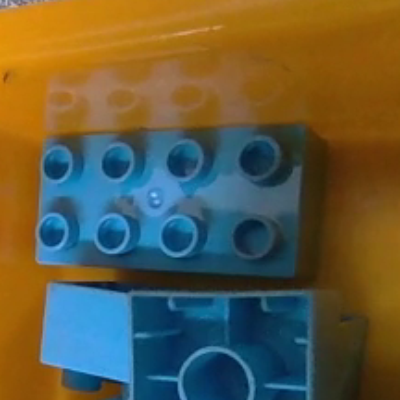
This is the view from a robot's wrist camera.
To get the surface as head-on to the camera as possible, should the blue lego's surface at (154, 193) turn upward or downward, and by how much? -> Turn it downward by 2 degrees
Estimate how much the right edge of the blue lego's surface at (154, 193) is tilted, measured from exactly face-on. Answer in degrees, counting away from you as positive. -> -23
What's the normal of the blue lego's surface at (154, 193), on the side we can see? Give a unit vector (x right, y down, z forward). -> x=-0.33, y=-0.03, z=-0.94
